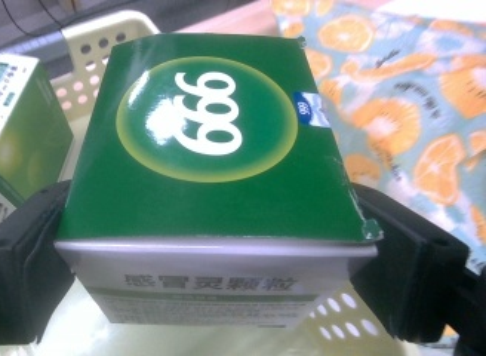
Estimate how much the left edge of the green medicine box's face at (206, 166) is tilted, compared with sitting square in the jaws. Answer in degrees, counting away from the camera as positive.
2

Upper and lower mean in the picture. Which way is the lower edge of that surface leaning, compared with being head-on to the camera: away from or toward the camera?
Toward the camera

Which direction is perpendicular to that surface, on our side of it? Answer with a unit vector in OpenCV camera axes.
(0.14, -0.57, -0.81)

